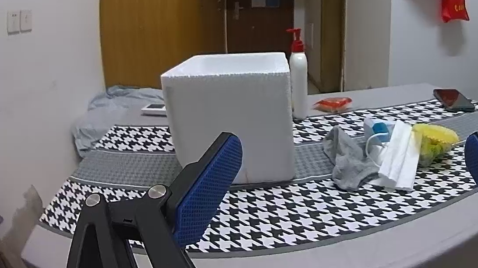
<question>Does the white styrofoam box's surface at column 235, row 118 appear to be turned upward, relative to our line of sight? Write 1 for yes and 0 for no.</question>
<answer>0</answer>
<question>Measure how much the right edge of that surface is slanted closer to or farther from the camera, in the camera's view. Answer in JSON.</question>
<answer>{"direction": "farther", "degrees": 1}</answer>
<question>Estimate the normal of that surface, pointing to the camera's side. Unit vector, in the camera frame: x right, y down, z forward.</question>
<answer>x=0.03, y=0.40, z=-0.92</answer>
